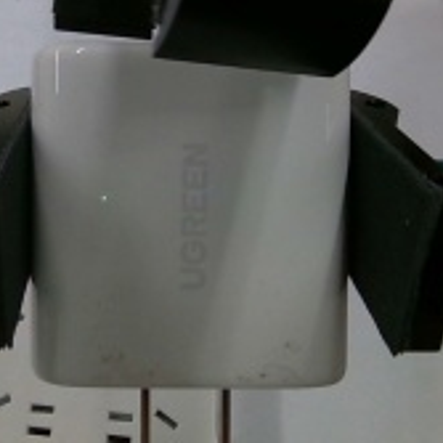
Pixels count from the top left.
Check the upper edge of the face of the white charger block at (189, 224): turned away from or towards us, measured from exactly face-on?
Towards.
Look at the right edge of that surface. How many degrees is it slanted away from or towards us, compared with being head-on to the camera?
7 deg away.
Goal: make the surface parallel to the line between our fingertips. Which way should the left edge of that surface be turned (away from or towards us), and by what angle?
Turn it 1 deg away from us.
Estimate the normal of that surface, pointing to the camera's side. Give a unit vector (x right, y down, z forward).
[0.18, 0.17, -0.97]
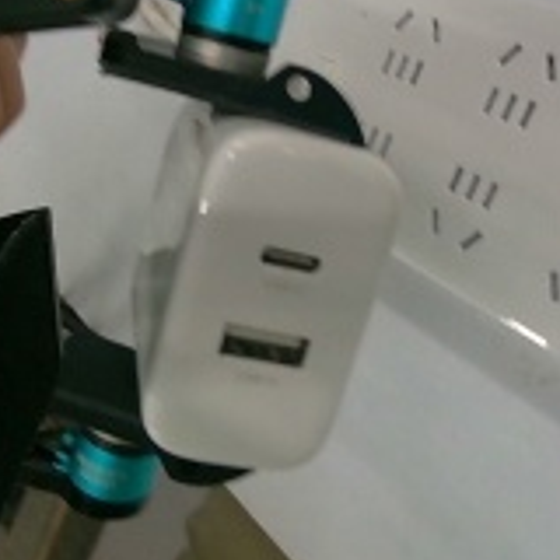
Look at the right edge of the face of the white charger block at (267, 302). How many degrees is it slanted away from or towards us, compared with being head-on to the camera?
8 deg away.
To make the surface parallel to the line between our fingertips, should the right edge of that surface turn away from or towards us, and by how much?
Turn it 5 deg towards us.
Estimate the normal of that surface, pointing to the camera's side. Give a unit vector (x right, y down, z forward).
[0.14, 0.33, -0.93]
